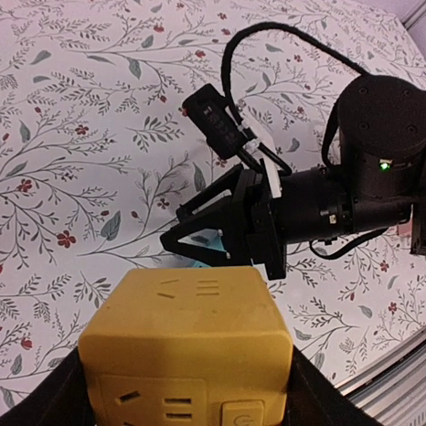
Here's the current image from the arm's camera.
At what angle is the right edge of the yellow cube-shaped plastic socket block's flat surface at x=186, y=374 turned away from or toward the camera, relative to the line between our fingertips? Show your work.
Normal (right, down, forward): x=0.02, y=0.12, z=-0.99
Line between the fingertips: x=1.00, y=0.00, z=0.08
Result: 3 degrees toward the camera

